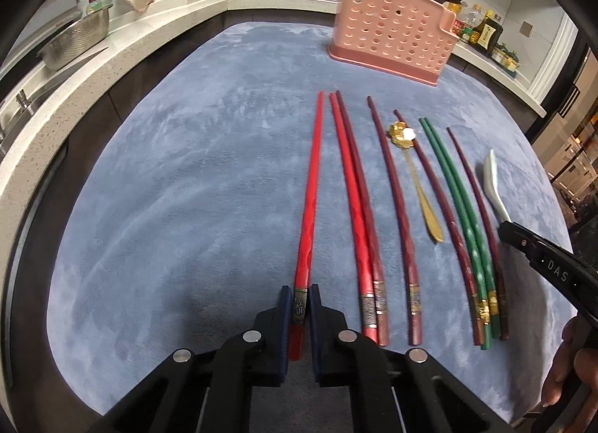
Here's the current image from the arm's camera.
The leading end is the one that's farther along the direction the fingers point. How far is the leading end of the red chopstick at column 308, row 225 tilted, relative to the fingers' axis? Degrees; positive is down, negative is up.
-50

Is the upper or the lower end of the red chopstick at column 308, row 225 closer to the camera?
The lower end

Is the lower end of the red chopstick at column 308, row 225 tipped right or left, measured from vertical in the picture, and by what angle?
6 deg left

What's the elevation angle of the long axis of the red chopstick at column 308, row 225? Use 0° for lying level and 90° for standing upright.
0 deg

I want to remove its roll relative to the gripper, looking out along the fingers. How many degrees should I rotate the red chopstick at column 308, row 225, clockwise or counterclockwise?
Turn it 8 deg counterclockwise

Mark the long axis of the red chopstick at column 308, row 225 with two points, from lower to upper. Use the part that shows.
column 292, row 360 and column 321, row 91

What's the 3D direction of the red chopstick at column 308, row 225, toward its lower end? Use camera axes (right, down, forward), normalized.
x=-0.11, y=0.87, z=-0.48

